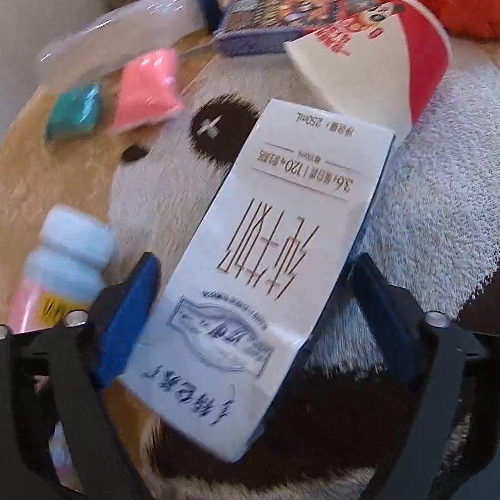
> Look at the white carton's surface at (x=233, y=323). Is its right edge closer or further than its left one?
Closer
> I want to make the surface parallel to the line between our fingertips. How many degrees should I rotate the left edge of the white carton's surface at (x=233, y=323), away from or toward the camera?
Turn it 12° toward the camera
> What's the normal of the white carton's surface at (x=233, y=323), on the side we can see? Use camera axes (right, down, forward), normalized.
(-0.24, -0.30, -0.92)
